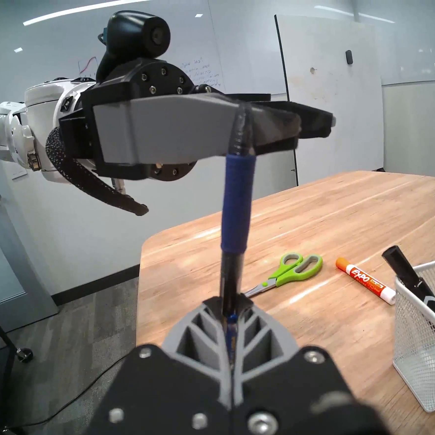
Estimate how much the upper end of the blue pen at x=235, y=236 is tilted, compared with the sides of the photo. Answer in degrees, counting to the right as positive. 5
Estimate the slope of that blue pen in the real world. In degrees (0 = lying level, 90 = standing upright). 75 deg
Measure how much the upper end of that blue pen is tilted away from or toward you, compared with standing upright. 4 deg away
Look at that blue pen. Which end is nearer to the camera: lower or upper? Upper
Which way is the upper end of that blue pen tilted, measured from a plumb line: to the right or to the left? Right
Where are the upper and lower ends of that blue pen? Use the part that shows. x=245, y=103 and x=224, y=366
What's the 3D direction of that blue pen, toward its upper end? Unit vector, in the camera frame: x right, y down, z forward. [0.05, -0.97, -0.26]
